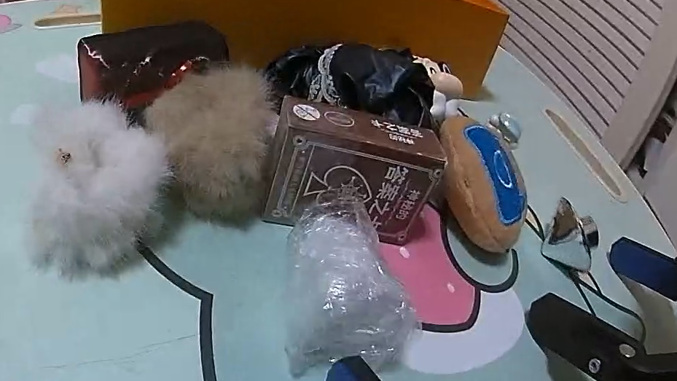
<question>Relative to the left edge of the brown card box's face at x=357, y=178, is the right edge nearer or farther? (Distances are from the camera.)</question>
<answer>Farther.</answer>
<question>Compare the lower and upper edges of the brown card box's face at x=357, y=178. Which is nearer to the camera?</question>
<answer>Upper.</answer>
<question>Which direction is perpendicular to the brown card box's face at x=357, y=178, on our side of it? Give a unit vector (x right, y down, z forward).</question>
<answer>[0.11, 0.64, -0.76]</answer>
